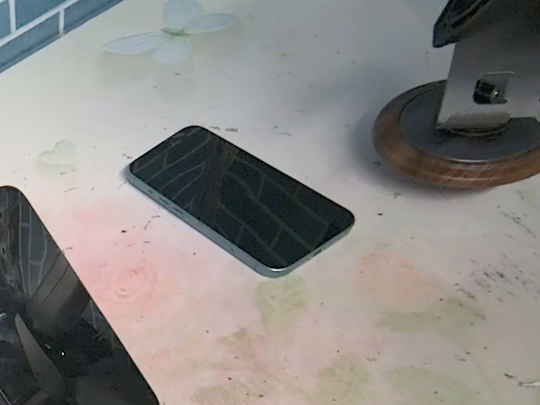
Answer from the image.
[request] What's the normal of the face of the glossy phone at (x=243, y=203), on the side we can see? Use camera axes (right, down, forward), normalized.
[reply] (0.19, -0.72, -0.66)
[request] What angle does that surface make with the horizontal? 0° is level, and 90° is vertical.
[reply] 2 deg
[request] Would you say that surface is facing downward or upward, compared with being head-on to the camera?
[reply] upward
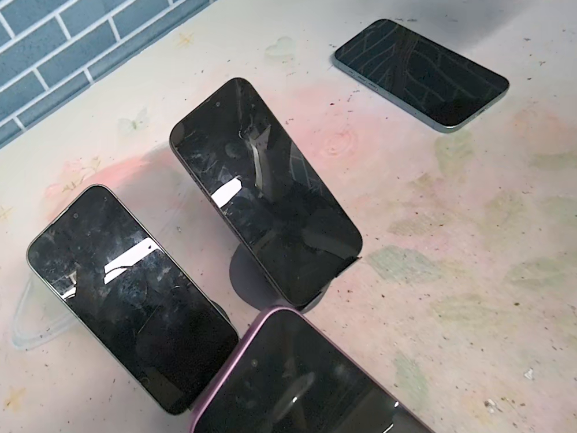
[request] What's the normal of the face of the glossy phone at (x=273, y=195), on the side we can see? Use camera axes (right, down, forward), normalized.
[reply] (0.40, -0.10, -0.91)
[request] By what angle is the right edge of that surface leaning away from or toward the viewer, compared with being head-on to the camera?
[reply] away from the viewer by 22 deg
